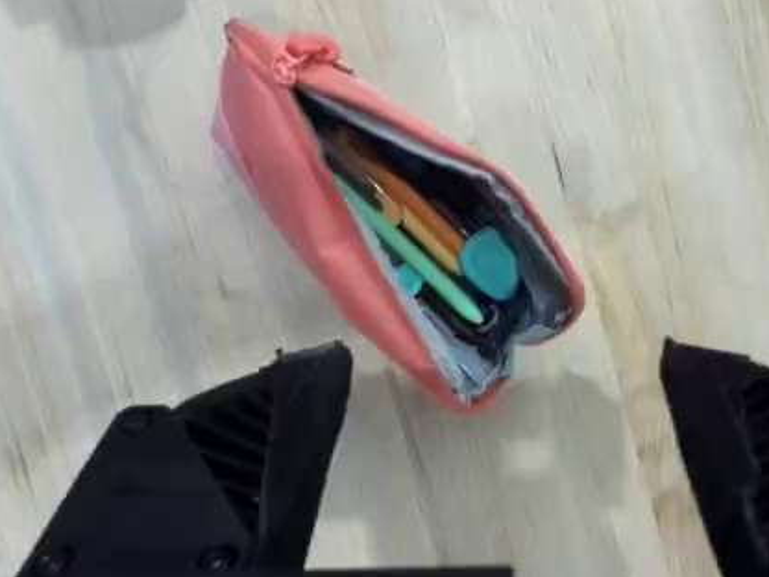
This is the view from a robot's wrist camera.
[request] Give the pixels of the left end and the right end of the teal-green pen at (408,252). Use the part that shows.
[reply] (331,179) and (482,321)
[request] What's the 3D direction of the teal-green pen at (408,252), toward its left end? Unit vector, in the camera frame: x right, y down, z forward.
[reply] x=-0.73, y=-0.68, z=-0.03
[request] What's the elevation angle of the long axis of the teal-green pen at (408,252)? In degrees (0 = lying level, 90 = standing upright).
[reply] 3 deg
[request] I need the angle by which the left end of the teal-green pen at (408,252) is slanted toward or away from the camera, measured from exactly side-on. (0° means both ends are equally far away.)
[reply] toward by 1 deg
